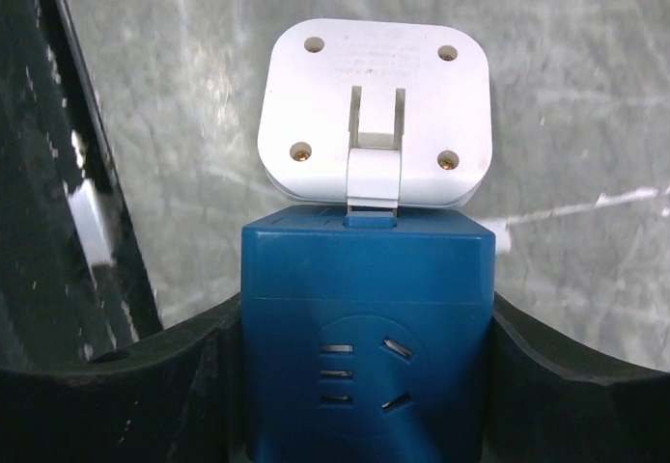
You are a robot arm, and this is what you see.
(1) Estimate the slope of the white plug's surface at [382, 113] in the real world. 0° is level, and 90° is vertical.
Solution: 27°
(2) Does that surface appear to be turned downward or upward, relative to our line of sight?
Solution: up
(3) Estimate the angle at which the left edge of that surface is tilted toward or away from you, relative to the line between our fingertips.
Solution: toward by 1°
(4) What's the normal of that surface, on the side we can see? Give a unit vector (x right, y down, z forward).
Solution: x=-0.10, y=-0.29, z=-0.95
